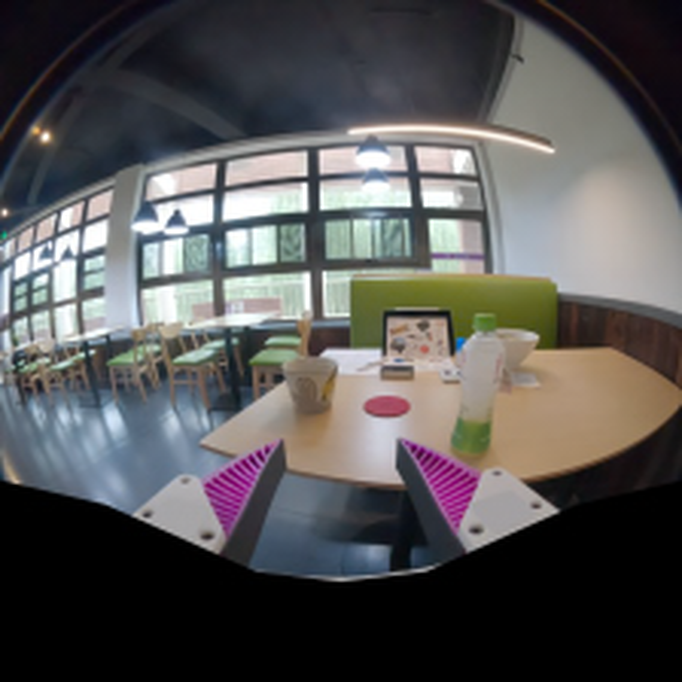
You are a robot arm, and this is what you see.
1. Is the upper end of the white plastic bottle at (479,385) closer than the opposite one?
yes
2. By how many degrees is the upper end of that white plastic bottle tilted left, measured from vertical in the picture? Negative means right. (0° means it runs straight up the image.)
-7
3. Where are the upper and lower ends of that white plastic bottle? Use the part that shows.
(485,314) and (467,455)
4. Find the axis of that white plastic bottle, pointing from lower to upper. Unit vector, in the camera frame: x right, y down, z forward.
[-0.04, -0.98, -0.21]
